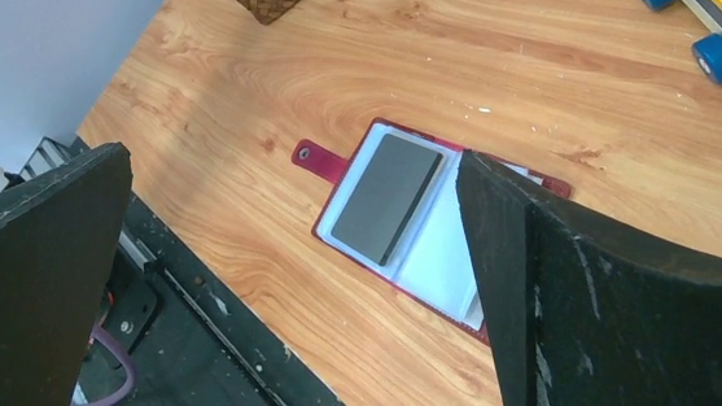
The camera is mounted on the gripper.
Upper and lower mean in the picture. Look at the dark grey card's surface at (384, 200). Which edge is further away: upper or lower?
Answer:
Upper.
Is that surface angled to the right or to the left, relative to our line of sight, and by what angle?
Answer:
30 degrees left.
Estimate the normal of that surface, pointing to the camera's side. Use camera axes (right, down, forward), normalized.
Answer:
(-0.51, -0.34, -0.79)
